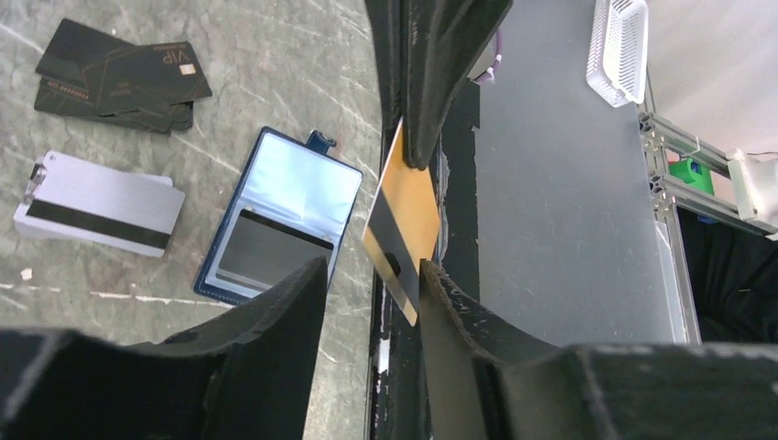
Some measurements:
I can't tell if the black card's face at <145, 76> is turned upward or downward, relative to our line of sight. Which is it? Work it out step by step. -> Normal (right, down, forward): x=0.48, y=-0.26, z=-0.84
Result: up
